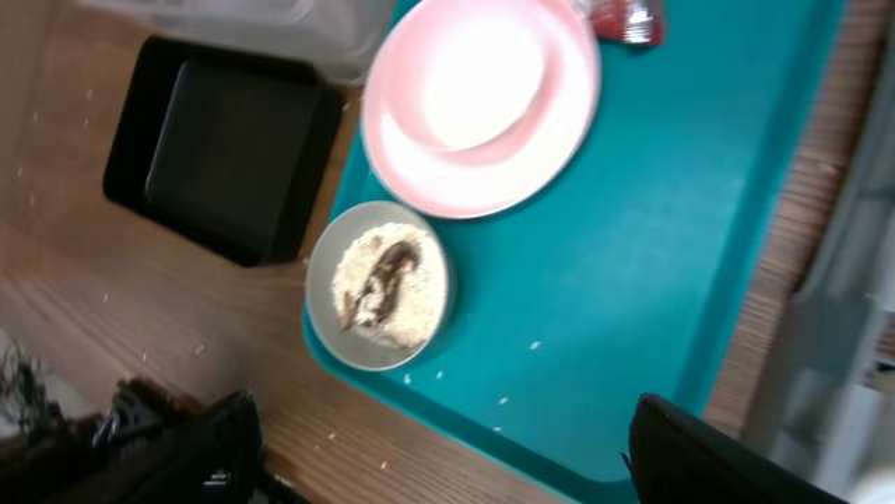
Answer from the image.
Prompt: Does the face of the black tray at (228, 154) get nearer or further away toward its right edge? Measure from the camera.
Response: nearer

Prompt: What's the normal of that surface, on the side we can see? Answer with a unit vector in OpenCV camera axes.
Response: (-0.41, -0.09, -0.91)

